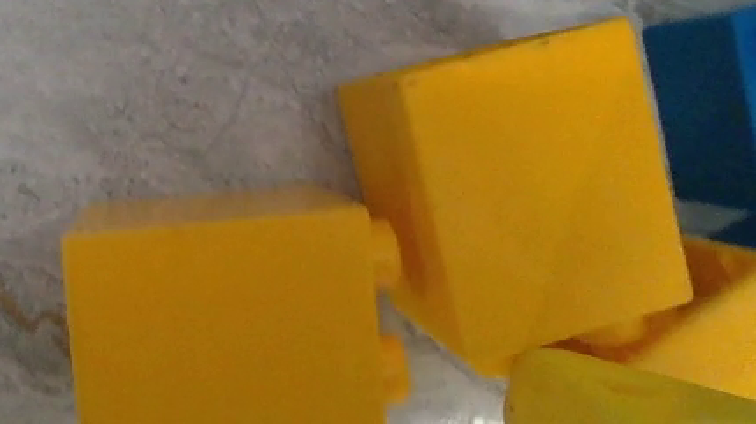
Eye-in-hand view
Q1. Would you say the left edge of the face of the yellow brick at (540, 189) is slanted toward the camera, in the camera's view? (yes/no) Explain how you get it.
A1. Normal (right, down, forward): [0.29, 0.13, -0.95]
Result: Yes

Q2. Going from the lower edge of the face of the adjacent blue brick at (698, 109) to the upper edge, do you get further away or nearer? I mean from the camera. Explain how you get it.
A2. Normal (right, down, forward): [-0.93, 0.24, -0.29]
Result: Nearer

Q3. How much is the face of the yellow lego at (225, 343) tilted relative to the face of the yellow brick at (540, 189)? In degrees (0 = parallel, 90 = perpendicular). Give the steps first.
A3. Normal (right, down, forward): [0.30, 0.11, -0.95]
Other normal: [0.29, 0.13, -0.95]
Result: 1 degree

